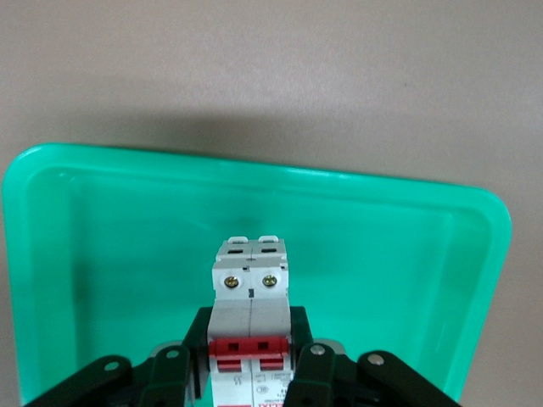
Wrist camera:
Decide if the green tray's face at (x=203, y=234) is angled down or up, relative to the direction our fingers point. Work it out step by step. Normal (right, down, forward): x=0.04, y=0.26, z=-0.96
Fingers: x=0.00, y=-0.11, z=0.99
Result: down
